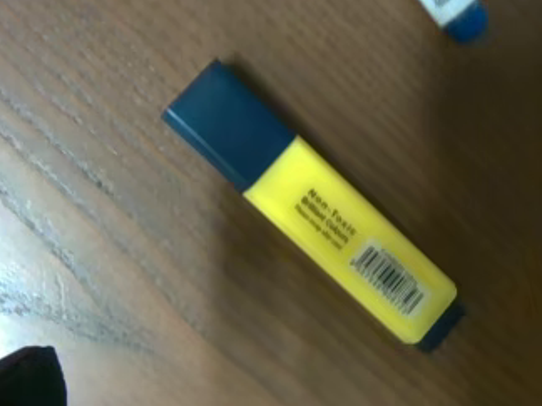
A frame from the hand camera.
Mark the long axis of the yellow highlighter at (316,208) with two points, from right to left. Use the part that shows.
(448,332) and (187,87)

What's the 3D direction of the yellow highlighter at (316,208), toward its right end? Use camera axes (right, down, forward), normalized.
x=0.72, y=0.66, z=0.19

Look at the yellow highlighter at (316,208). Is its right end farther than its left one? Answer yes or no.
yes

